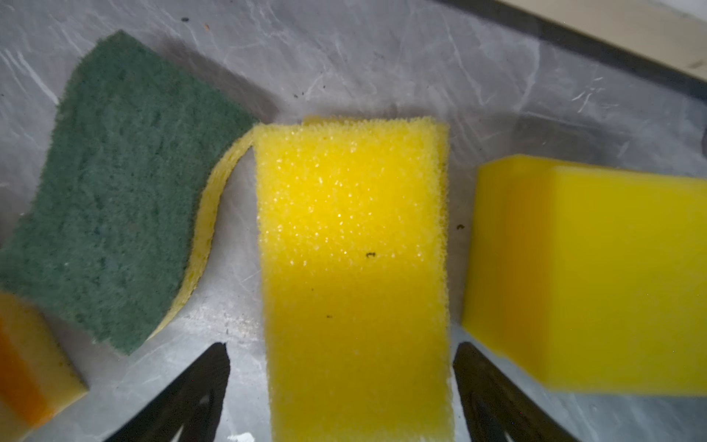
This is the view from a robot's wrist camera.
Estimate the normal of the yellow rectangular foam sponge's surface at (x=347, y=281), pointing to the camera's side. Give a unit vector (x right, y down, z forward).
x=0.09, y=0.02, z=-1.00
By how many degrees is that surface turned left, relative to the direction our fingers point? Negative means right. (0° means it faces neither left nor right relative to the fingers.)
-3
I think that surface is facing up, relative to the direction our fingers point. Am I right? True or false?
true
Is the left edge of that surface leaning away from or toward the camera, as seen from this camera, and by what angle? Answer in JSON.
{"direction": "toward", "degrees": 4}
